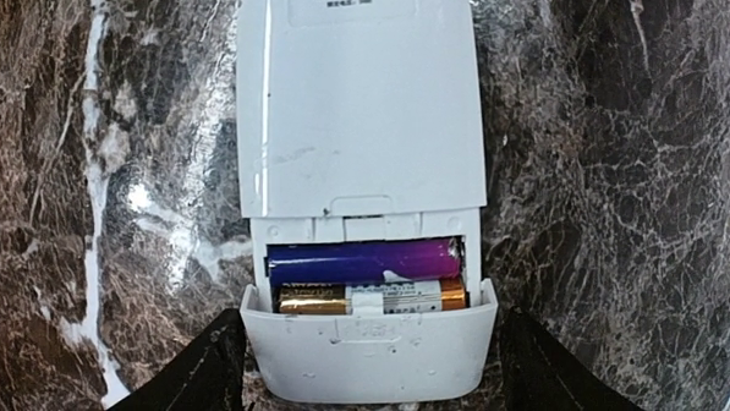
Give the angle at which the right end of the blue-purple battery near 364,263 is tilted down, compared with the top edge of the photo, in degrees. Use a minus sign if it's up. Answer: -1
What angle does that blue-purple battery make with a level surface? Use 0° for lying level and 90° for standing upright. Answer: 0 deg
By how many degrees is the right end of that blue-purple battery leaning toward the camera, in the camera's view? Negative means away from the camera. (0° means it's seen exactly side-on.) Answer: 2
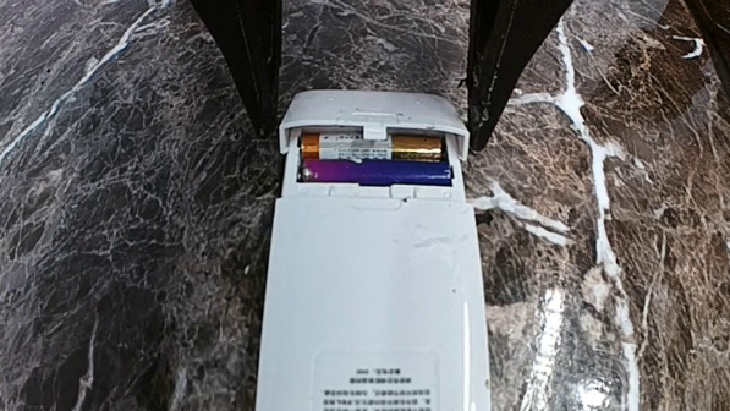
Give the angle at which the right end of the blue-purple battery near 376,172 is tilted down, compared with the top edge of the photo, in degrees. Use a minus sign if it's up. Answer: 2
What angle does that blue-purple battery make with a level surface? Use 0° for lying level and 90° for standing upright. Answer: 1 deg
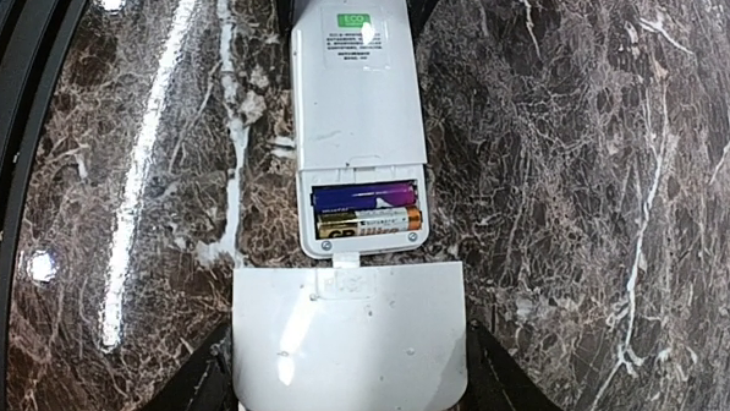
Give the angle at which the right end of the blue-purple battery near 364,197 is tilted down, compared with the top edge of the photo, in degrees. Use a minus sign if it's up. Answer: -5
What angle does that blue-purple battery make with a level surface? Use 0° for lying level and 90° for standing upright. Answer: 1 deg
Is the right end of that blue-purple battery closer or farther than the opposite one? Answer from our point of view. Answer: farther
